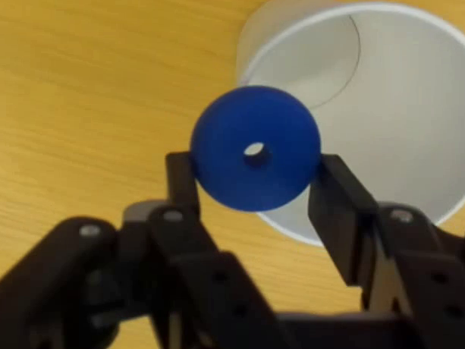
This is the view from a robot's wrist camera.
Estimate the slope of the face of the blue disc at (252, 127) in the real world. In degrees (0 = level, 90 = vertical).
6°.
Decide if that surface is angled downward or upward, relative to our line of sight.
Down.
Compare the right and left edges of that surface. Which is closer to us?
Left.
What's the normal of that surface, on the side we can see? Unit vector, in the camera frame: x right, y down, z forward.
x=0.13, y=0.36, z=-0.92
